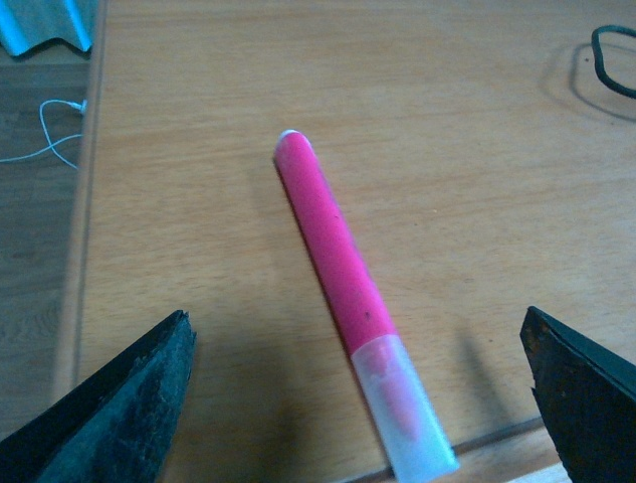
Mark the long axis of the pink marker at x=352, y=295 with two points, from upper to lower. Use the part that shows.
x=283, y=132 and x=431, y=480
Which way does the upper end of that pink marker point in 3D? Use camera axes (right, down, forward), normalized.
[-0.31, -0.76, 0.57]
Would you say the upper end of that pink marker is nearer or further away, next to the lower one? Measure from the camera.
Further away
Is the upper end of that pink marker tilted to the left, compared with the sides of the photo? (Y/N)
Y
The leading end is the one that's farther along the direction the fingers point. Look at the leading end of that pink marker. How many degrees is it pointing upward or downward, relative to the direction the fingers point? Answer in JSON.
{"direction": "up", "degrees": 23}
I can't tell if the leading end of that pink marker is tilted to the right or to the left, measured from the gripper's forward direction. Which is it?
Left
